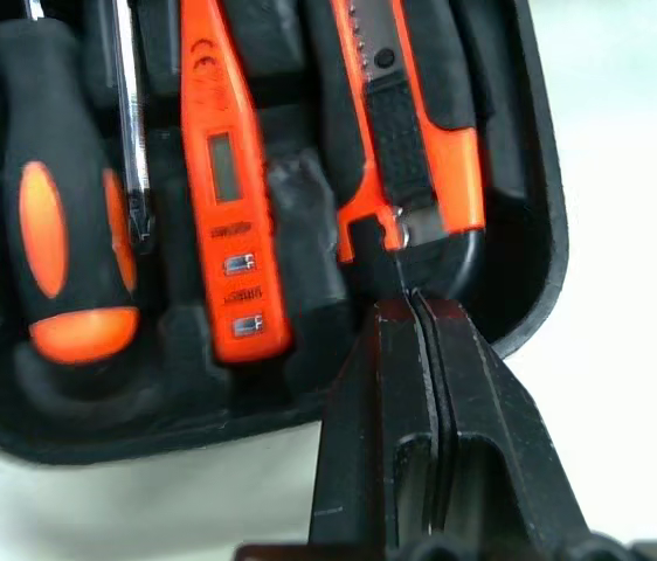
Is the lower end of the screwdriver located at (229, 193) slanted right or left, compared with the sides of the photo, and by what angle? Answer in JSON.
{"direction": "right", "degrees": 8}
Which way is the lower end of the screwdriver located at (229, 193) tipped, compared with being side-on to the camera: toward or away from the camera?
Toward.
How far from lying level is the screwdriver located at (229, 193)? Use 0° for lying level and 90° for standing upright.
0°.
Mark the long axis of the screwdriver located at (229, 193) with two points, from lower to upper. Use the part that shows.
(254, 360) and (201, 0)
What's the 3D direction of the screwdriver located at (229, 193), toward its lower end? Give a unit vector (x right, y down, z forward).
x=0.17, y=0.97, z=-0.16
